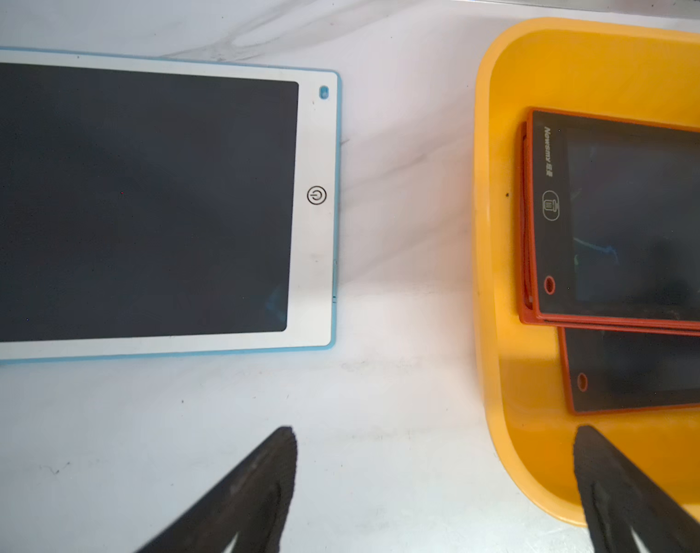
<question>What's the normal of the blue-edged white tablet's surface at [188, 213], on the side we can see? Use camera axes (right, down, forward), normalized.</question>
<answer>x=-0.15, y=-0.16, z=-0.98</answer>
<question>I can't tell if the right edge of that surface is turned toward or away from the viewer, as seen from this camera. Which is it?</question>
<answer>toward the viewer</answer>
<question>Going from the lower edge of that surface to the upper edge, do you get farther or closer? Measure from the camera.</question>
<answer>farther</answer>
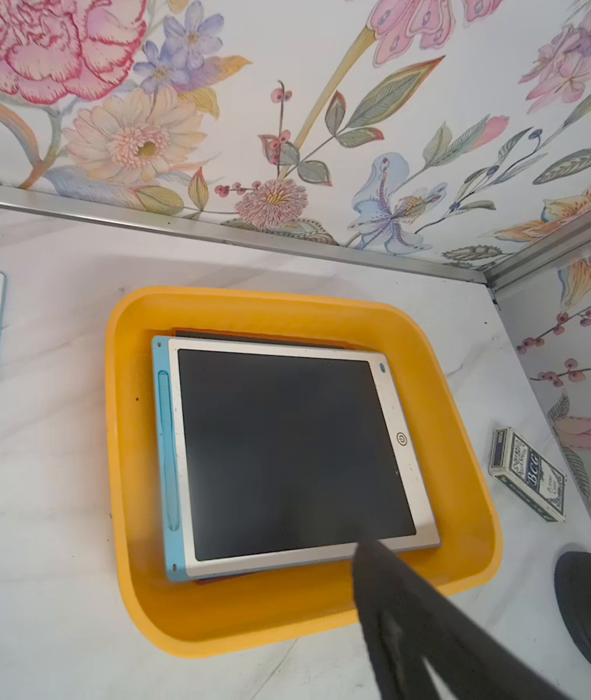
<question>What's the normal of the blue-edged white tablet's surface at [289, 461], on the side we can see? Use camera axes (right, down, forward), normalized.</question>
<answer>x=0.57, y=-0.41, z=-0.71</answer>
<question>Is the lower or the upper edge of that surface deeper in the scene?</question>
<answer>the upper edge</answer>
